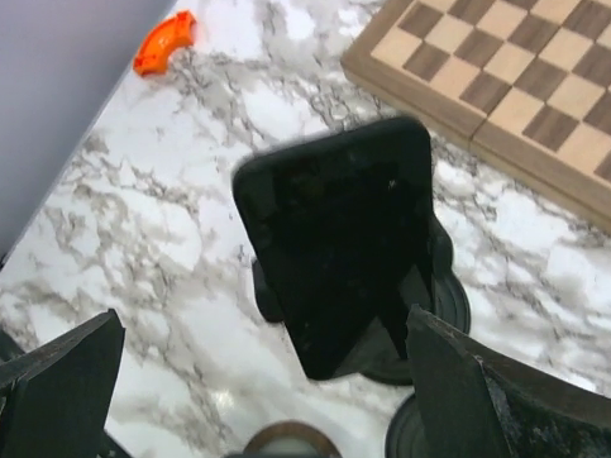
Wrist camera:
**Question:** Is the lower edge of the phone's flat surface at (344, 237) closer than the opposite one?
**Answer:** nope

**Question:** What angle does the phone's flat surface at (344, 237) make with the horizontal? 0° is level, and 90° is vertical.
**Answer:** 60 deg

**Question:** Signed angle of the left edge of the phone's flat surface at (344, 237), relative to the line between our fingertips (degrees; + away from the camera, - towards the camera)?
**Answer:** -6

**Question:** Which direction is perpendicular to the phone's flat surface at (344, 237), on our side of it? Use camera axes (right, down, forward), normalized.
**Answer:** (0.15, 0.61, -0.78)

